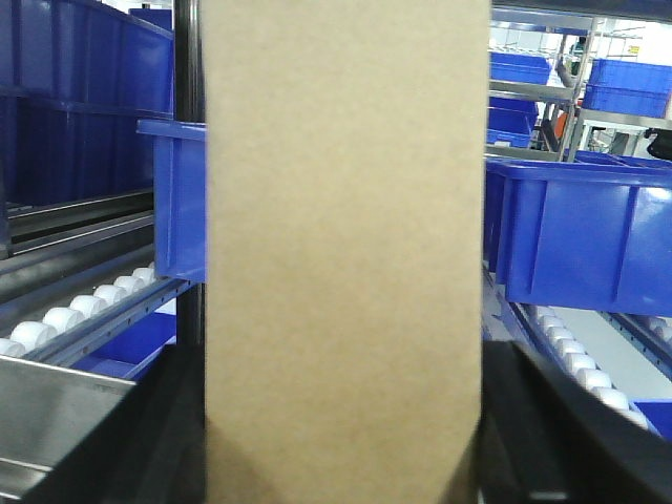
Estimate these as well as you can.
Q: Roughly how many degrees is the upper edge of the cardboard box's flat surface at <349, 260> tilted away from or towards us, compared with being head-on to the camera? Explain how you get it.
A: Normal (right, down, forward): x=-0.01, y=0.10, z=-0.99
Result: Towards us by 7 deg.
